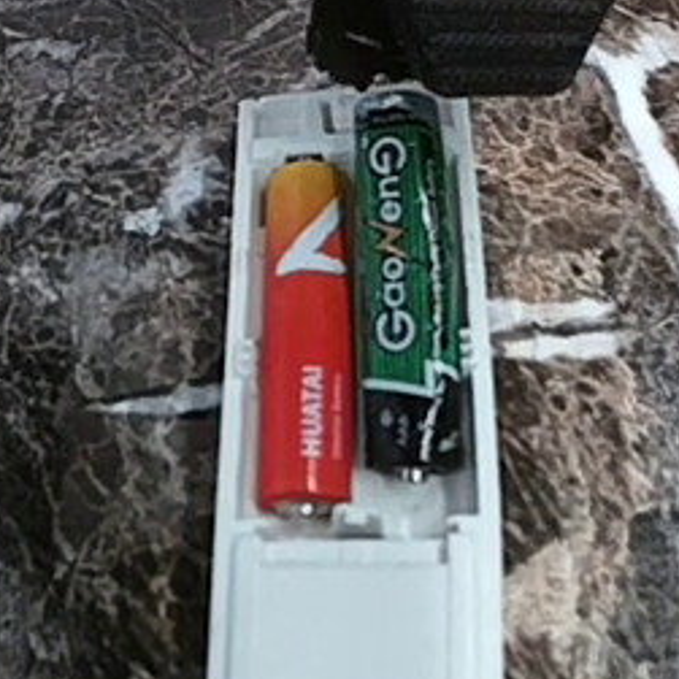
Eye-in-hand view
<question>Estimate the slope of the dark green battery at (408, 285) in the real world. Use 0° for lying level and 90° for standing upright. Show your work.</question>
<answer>Ends: upper (399, 92); lower (412, 477)
Axis, lower to upper (right, down, forward): [-0.01, -0.98, 0.22]
Up: [-0.12, -0.46, -0.88]
Result: 15°</answer>
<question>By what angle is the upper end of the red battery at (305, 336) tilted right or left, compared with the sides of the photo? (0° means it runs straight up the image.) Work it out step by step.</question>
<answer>Ends: upper (301, 158); lower (308, 515)
Result: 1° left</answer>
